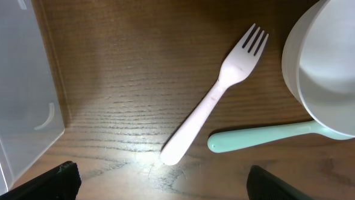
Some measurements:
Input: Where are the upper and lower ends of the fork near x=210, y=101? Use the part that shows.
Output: x=263, y=29 and x=163, y=163
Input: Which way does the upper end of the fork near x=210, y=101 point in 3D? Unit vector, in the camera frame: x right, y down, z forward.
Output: x=0.54, y=-0.80, z=-0.28
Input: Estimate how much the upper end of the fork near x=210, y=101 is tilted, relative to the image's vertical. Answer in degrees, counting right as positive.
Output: 37
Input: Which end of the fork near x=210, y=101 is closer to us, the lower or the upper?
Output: The upper end
